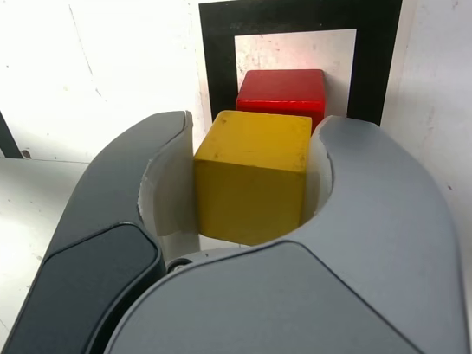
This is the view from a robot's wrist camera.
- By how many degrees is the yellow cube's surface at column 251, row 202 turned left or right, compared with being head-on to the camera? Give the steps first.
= Normal (right, down, forward): [-0.21, 0.49, -0.85]
Result: Left by 12°.
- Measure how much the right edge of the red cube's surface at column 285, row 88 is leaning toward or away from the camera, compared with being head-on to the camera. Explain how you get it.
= Normal (right, down, forward): [-0.05, -0.78, -0.62]
Result: 0°.
